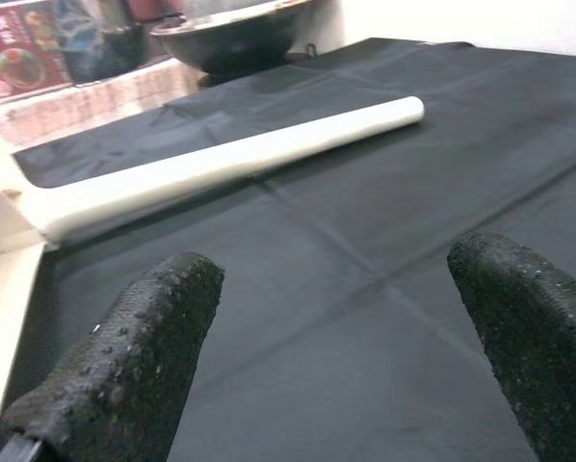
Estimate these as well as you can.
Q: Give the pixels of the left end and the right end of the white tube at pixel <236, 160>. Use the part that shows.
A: <24, 222> and <423, 105>
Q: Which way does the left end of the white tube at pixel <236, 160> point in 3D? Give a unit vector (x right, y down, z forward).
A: (-0.92, 0.33, -0.21)
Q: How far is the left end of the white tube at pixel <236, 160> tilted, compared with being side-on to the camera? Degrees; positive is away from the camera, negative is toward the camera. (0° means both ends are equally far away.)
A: -11
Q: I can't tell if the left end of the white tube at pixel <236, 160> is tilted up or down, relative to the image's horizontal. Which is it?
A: Down.
